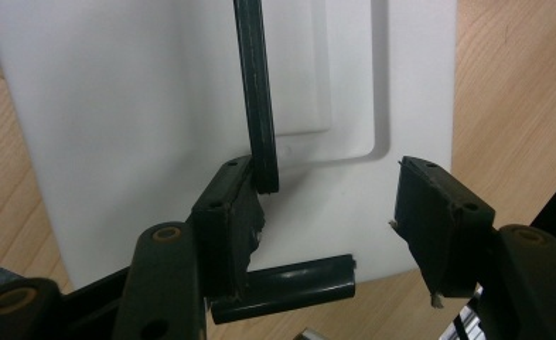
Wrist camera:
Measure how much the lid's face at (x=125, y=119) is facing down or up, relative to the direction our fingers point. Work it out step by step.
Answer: Normal (right, down, forward): [0.13, 0.21, -0.97]
Fingers: [0.07, -0.30, 0.95]
Result: up by 5 degrees
